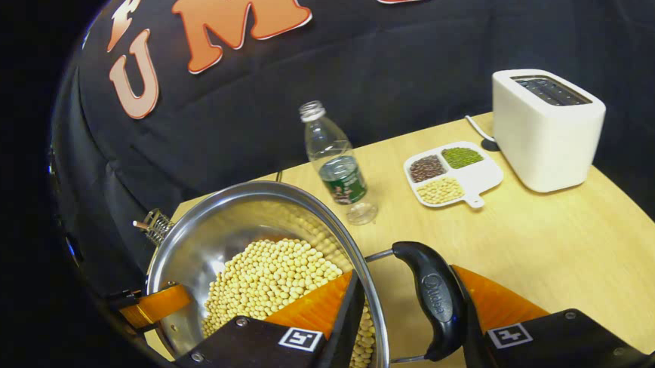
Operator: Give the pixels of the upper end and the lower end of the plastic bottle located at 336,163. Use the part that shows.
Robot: 308,102 and 366,222
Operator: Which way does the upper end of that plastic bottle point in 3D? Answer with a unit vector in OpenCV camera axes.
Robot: x=-0.39, y=-0.81, z=-0.44
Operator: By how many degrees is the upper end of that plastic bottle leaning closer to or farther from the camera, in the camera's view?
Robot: closer by 24°
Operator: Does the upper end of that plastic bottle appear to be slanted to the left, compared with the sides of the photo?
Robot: yes
